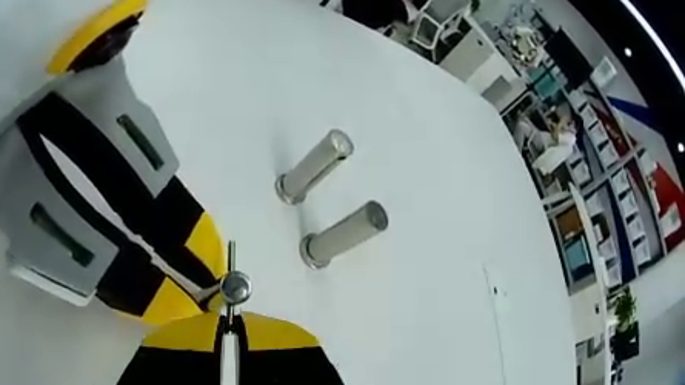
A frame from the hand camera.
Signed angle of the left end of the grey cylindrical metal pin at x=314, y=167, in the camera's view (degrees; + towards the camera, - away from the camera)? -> -40
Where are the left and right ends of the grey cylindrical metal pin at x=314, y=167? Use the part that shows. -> x=281, y=197 and x=346, y=135
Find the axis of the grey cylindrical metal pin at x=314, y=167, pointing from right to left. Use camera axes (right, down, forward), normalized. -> [-0.63, 0.47, 0.62]
